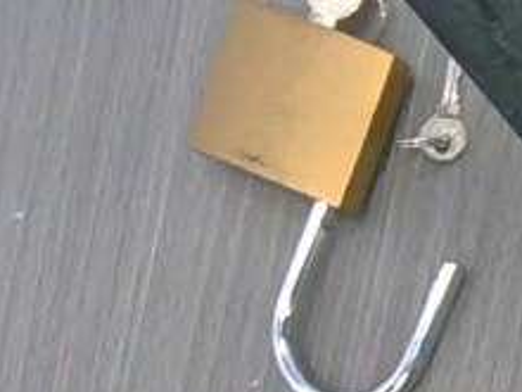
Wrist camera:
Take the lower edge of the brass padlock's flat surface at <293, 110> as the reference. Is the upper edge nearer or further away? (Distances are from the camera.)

further away

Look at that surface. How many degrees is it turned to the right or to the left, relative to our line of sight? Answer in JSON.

{"direction": "left", "degrees": 39}

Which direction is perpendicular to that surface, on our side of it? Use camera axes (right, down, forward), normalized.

(-0.62, -0.28, -0.73)

